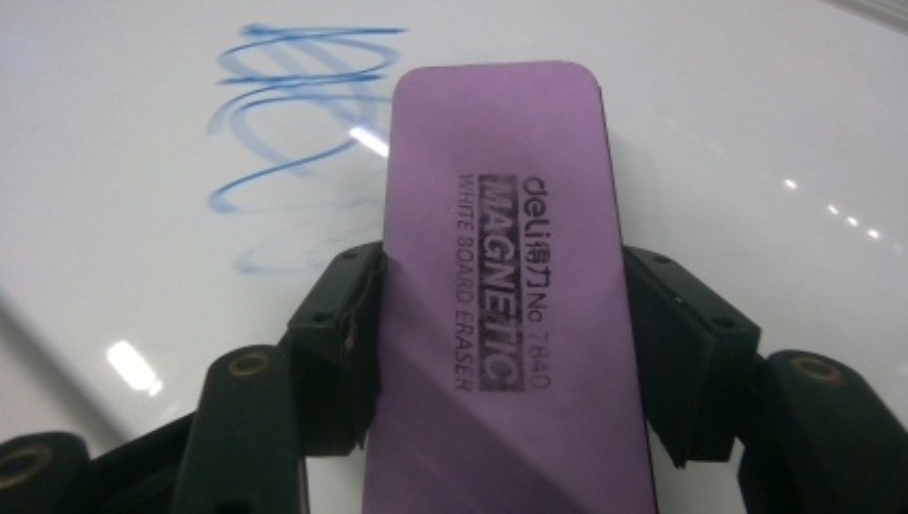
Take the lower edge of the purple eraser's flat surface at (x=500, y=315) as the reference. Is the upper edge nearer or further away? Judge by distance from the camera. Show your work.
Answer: Normal (right, down, forward): [-0.09, -0.33, -0.94]
Result: further away
